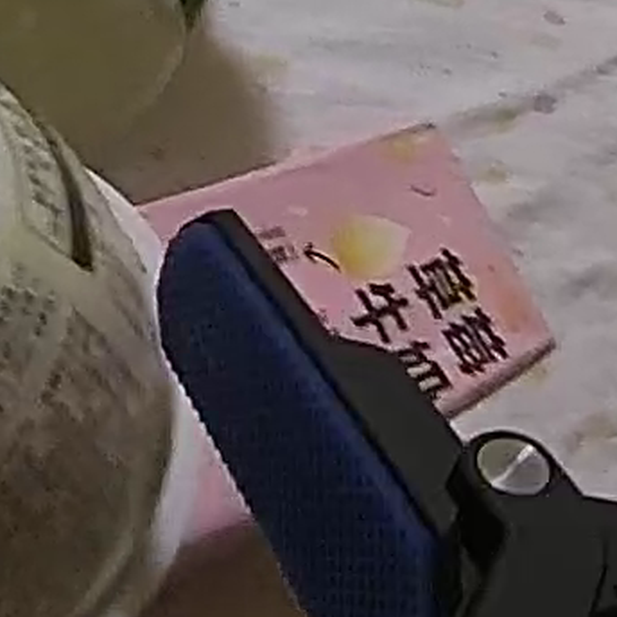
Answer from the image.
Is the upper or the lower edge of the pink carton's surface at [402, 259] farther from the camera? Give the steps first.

Normal (right, down, forward): [0.54, -0.44, -0.71]
Result: Upper.

